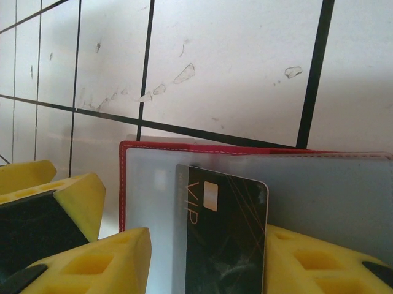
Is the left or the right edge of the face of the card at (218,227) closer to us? The right edge.
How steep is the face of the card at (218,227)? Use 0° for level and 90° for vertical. 8 deg.
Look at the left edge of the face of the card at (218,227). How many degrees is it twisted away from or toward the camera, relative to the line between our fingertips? 47 deg away from the camera.
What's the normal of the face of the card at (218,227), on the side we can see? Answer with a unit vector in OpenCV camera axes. x=-0.74, y=0.04, z=-0.67
